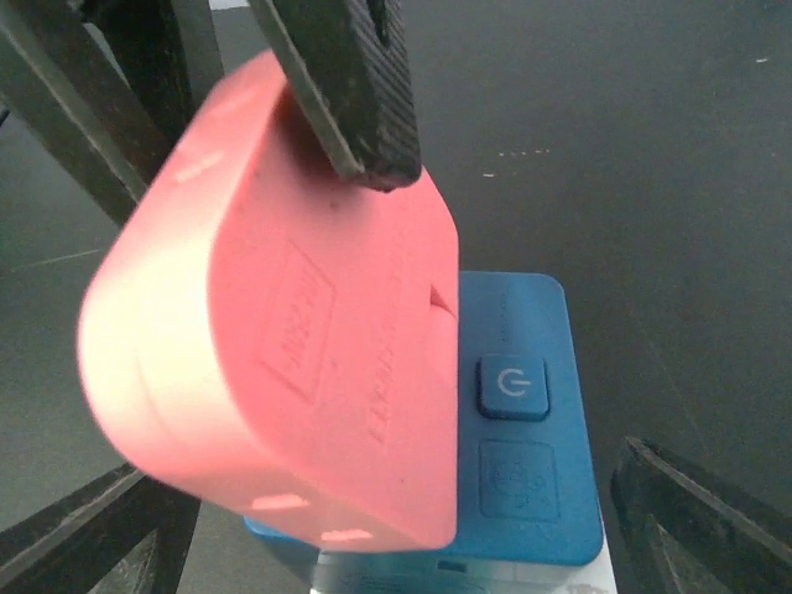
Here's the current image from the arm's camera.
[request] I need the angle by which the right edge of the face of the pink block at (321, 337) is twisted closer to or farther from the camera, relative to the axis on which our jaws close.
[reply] 60 degrees farther from the camera
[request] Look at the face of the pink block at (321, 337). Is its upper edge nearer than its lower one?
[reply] no
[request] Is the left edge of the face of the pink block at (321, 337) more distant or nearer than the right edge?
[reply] nearer
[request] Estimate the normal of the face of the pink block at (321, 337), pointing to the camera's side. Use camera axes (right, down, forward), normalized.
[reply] (0.86, -0.22, -0.46)
